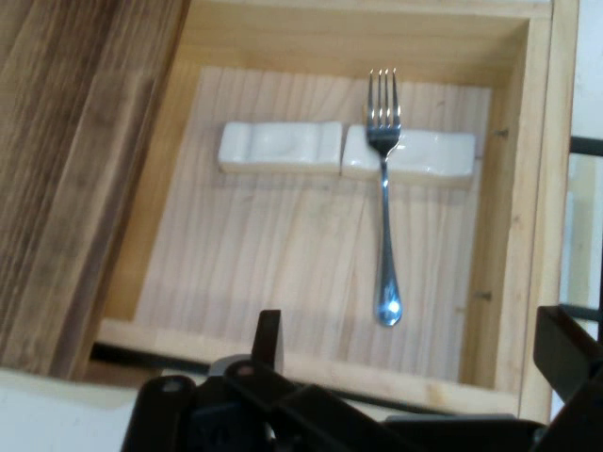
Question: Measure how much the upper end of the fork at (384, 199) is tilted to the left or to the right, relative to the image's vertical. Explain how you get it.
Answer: Ends: upper (382, 69); lower (388, 326)
Result: Left by 1°.

